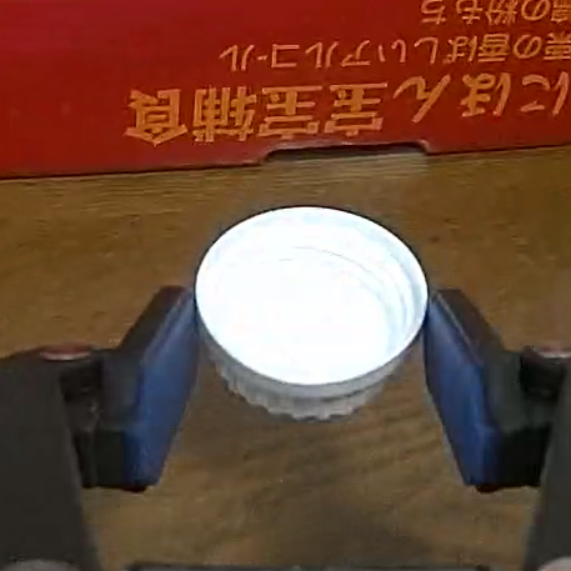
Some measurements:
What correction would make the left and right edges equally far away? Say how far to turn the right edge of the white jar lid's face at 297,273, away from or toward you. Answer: turn it 1 deg toward me
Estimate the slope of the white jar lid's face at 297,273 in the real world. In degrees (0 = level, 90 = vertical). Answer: 8 deg
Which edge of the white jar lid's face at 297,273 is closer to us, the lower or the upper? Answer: lower
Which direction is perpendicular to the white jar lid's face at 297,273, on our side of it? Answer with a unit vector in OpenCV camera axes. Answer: [0.00, -0.65, -0.76]
